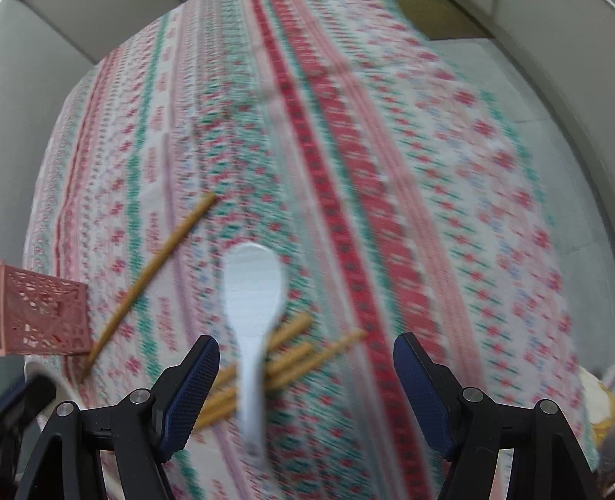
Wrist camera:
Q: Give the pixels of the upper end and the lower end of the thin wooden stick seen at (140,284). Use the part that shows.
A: (214,194) and (79,381)
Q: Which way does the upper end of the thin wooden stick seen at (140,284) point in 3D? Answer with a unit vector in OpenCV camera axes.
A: x=0.69, y=-0.72, z=0.00
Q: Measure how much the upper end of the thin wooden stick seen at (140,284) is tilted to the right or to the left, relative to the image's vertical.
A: 36 deg right
